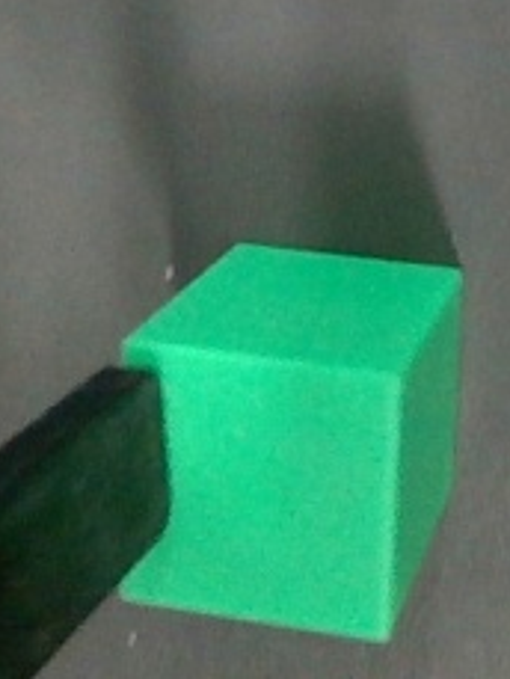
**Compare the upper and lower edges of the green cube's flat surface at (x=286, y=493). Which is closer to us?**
The upper edge

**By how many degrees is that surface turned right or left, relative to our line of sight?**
23° left

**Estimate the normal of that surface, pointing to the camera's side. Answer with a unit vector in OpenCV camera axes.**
(-0.38, 0.34, -0.86)

